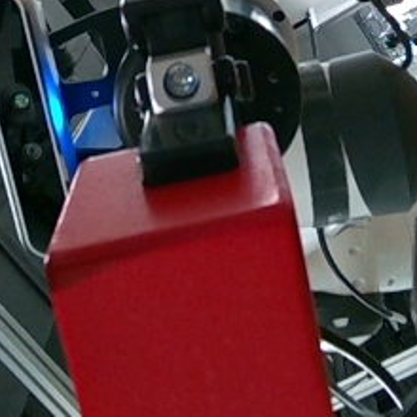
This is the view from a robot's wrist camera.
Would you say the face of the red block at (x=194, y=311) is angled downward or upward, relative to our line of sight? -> downward
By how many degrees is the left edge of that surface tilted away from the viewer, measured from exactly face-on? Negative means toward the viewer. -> 3
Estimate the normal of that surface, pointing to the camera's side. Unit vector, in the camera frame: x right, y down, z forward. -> [-0.03, 0.39, -0.92]
